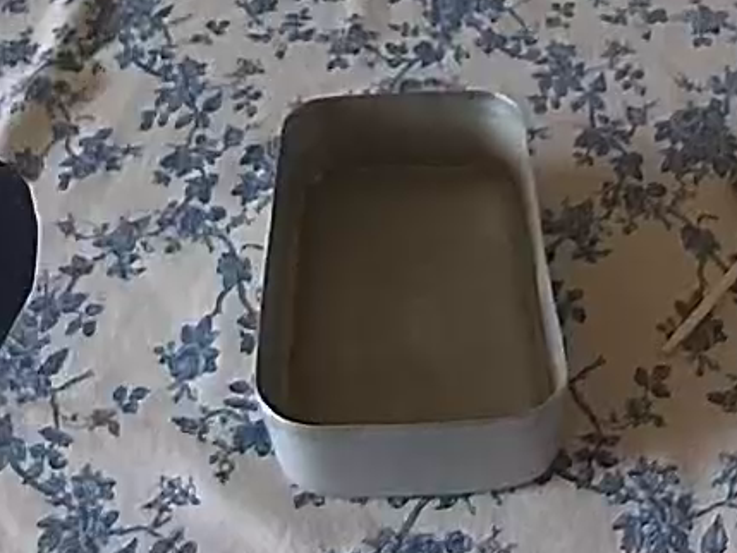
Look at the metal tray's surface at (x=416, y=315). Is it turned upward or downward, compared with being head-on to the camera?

Up.

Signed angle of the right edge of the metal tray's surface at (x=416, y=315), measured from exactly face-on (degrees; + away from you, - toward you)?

-4

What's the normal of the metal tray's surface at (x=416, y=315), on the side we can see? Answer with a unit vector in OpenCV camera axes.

(-0.08, -0.67, -0.74)

